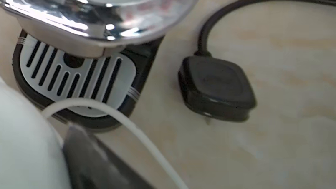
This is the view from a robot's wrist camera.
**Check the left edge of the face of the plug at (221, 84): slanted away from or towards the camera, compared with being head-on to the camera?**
towards

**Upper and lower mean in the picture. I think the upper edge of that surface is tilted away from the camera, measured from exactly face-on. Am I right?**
yes

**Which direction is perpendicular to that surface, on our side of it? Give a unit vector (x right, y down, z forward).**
[0.20, -0.51, -0.83]

